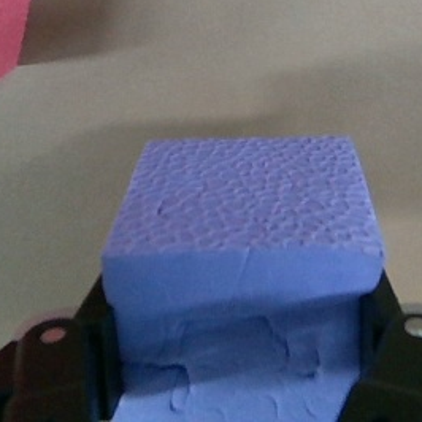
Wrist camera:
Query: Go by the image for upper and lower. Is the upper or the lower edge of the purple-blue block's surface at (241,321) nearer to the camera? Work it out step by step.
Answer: Normal (right, down, forward): x=-0.04, y=0.39, z=-0.92
Result: upper
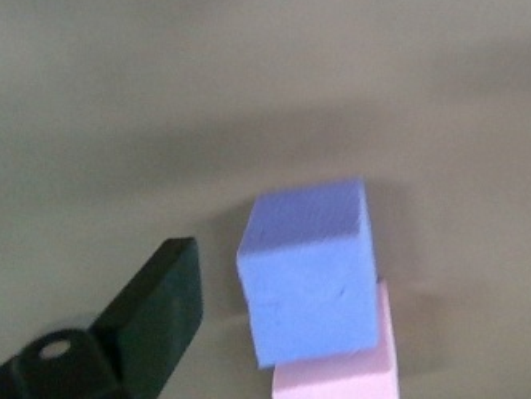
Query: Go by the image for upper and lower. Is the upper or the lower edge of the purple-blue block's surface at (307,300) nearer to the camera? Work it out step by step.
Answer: Normal (right, down, forward): x=-0.08, y=0.52, z=-0.85
Result: upper
